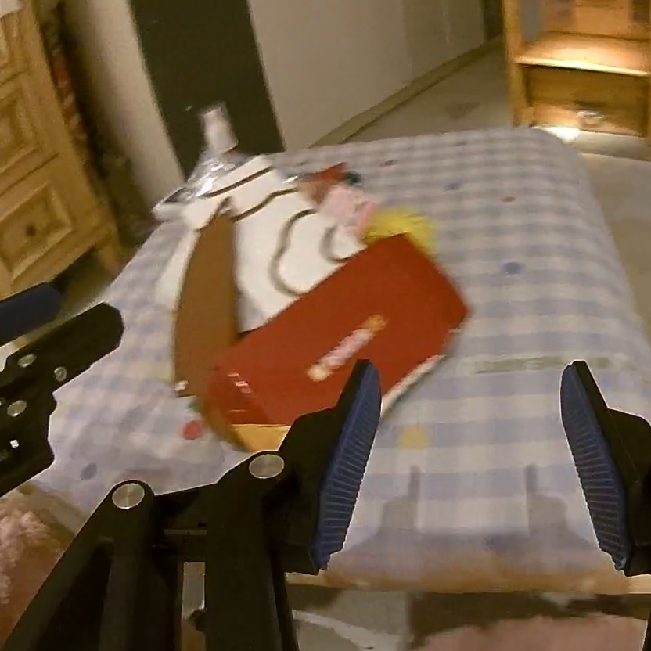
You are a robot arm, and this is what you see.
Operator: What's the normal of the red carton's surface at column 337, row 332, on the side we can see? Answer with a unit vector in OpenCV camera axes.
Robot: x=0.11, y=-0.38, z=-0.92
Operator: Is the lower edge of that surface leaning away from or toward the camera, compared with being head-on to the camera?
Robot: Toward the camera
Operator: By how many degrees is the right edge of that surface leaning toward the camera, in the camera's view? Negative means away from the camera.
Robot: -8
